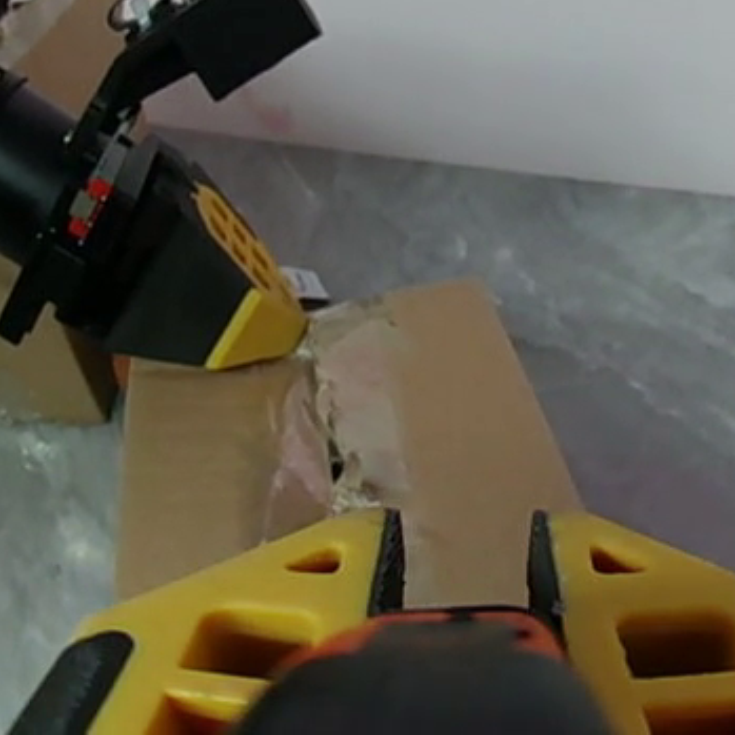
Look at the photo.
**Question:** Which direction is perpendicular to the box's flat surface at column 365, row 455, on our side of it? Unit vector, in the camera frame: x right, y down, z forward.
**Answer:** [-0.19, -0.66, -0.73]

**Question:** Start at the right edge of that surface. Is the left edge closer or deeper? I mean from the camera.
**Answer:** Deeper.

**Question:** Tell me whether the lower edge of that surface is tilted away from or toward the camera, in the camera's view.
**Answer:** Toward the camera.

